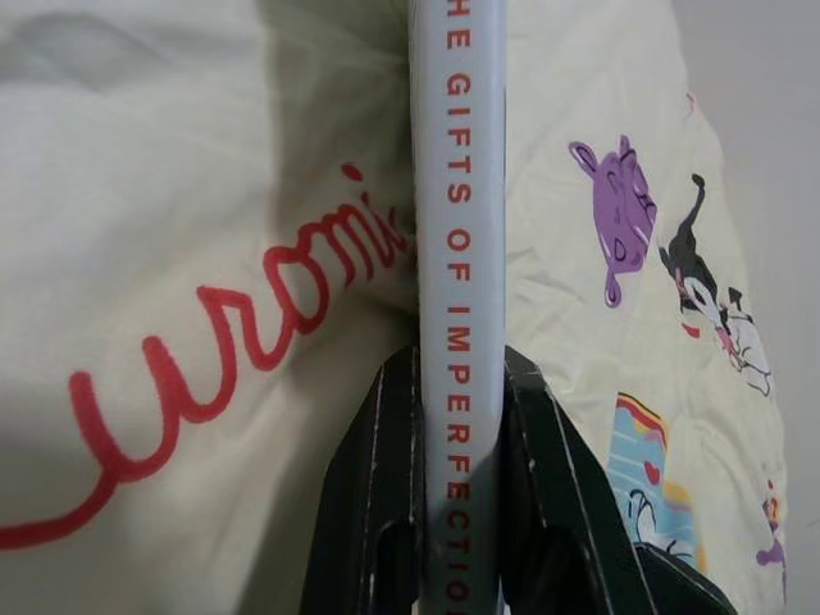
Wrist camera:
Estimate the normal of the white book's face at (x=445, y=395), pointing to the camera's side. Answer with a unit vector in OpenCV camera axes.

[-0.12, 0.12, -0.99]

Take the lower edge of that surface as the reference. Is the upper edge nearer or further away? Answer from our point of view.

nearer

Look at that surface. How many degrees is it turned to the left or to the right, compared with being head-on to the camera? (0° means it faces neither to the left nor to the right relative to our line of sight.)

to the left by 3 degrees

